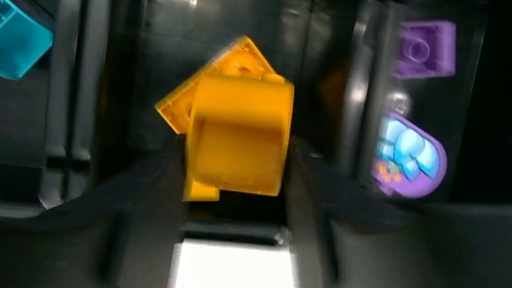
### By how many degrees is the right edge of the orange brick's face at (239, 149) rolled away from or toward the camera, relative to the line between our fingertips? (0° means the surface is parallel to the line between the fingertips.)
toward by 3°

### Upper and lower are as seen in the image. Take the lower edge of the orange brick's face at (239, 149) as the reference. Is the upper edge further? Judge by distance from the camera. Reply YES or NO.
NO

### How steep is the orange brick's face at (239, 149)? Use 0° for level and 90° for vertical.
14°

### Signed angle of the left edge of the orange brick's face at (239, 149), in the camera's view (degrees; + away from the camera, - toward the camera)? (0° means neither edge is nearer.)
5

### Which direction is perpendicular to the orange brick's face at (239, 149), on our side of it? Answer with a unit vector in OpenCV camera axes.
[-0.05, 0.12, -0.99]

